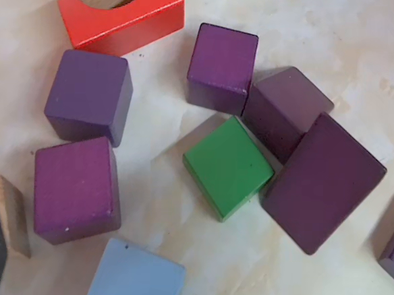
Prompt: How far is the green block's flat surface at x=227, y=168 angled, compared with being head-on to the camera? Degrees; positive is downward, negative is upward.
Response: -13

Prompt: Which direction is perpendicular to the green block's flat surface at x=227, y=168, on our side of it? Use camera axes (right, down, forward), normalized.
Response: (-0.02, -0.25, -0.97)

